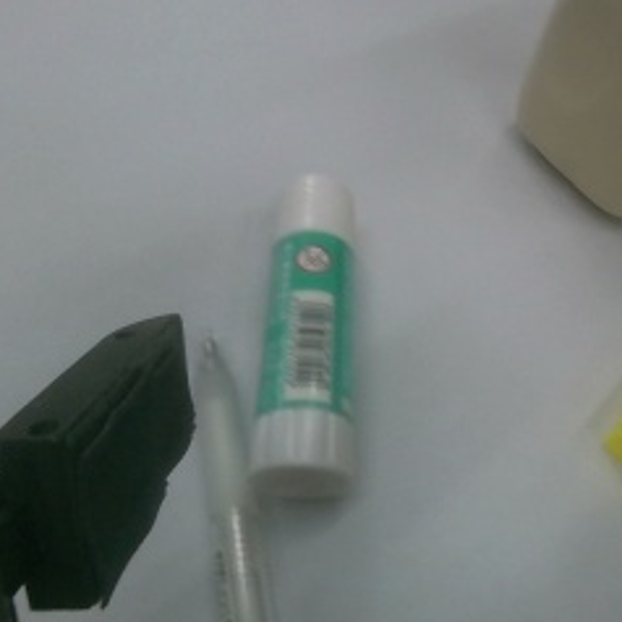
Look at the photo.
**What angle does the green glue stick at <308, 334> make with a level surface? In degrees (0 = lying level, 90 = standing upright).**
0°

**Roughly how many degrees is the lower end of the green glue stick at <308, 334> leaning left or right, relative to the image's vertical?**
2° left

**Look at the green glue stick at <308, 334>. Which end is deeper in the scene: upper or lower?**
upper

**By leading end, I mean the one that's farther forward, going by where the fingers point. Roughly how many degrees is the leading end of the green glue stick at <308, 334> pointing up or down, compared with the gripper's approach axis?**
38° up

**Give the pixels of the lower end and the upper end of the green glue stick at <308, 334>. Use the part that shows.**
<302, 497> and <314, 175>

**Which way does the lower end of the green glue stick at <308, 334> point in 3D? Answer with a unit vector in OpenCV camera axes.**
(-0.03, 0.83, -0.56)

